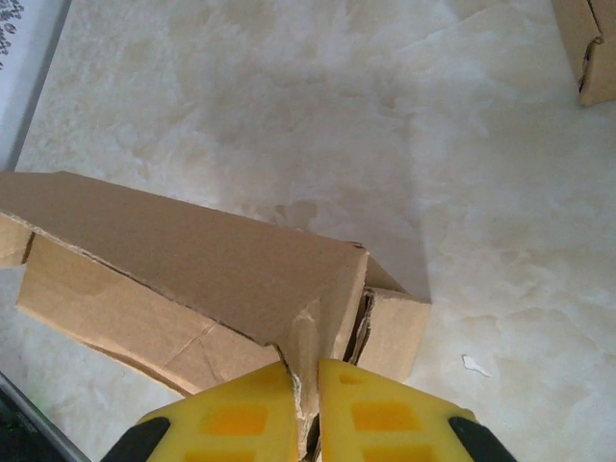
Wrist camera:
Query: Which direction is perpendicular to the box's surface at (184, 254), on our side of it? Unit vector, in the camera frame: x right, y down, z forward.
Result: x=0.04, y=-0.91, z=-0.42
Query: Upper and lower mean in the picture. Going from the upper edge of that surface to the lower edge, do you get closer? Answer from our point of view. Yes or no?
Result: yes
